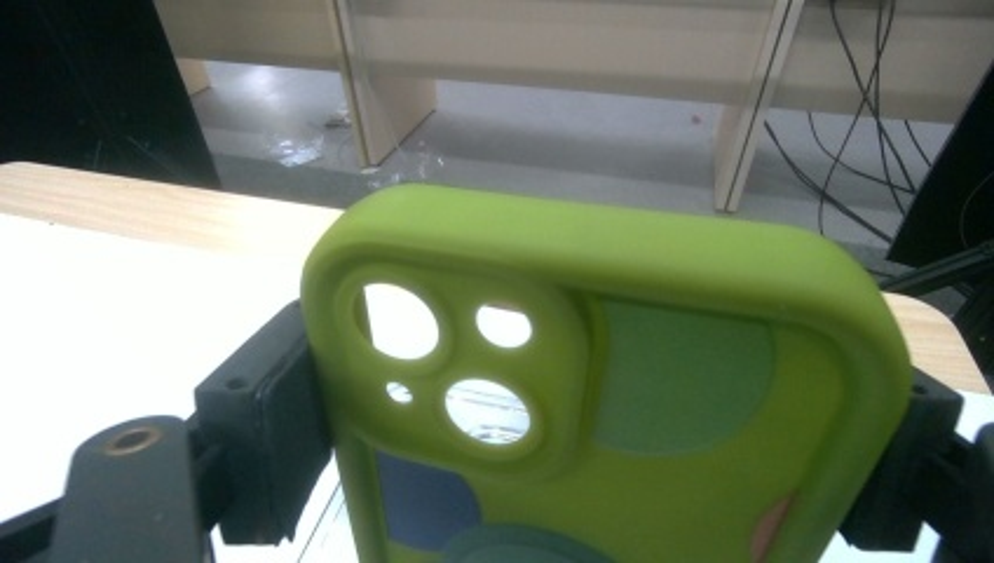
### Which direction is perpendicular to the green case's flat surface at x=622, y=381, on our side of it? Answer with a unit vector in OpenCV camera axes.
x=-0.22, y=0.44, z=-0.87

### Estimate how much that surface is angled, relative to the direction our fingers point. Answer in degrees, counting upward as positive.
-9

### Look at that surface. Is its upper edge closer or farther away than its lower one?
closer

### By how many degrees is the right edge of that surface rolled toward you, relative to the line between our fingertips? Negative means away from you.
13

